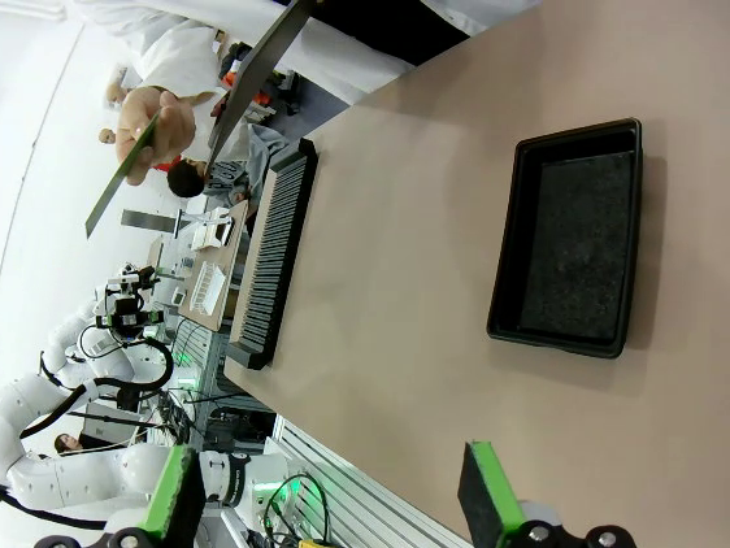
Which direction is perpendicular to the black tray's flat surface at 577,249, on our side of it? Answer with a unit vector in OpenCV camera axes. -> [-0.84, -0.26, -0.48]
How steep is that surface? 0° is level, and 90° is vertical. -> 2 degrees
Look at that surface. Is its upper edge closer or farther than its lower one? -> farther
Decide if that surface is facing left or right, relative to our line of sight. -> left
